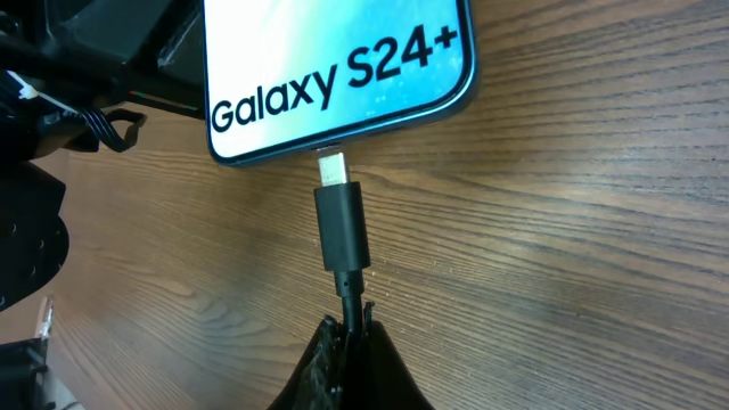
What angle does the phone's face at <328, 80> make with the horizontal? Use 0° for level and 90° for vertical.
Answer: 8 deg
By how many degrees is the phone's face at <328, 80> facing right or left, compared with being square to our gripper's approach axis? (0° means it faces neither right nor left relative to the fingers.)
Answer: left by 29 deg
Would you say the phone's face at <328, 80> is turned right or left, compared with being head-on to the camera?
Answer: left
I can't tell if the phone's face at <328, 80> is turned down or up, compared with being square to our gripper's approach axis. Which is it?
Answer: up
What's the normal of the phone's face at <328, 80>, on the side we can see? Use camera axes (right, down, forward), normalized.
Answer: (-0.44, -0.03, -0.90)
